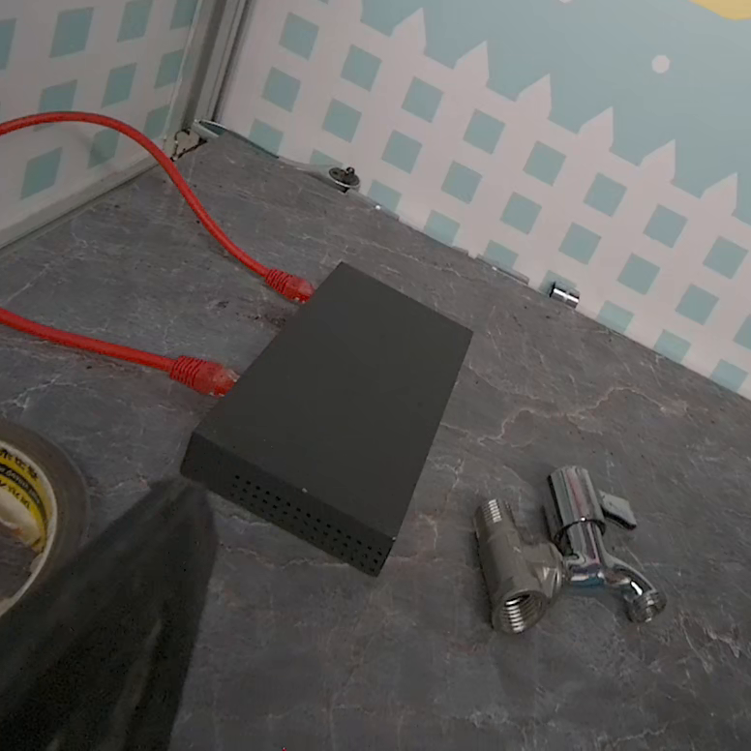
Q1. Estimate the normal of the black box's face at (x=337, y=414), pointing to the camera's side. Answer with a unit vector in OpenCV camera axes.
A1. [0.31, -0.69, -0.65]

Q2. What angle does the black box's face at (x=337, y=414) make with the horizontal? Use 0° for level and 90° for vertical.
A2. 1°

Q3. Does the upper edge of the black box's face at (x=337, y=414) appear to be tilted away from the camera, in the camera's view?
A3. yes

